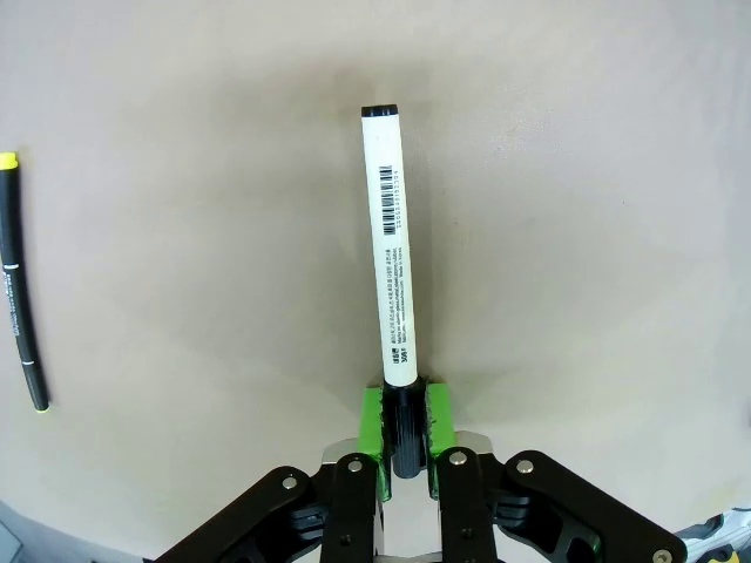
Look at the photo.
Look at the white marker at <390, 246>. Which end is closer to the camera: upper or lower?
The upper end.
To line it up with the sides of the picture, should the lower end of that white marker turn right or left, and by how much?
Turn it 4° left.
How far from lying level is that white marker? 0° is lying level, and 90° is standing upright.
2°.
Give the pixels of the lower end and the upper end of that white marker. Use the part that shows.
<400, 386> and <379, 105>
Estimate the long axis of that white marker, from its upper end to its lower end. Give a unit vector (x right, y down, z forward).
x=0.08, y=0.91, z=0.40
